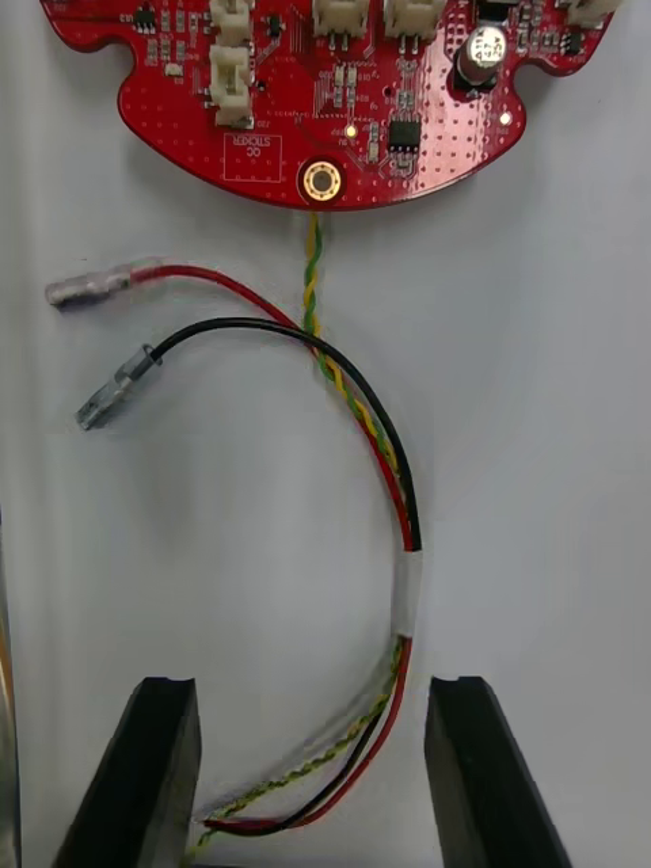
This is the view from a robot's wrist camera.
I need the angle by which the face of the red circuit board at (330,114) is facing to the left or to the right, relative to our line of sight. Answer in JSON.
{"direction": "right", "degrees": 4}
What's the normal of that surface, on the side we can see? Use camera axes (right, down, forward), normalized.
(0.05, 0.19, -0.98)
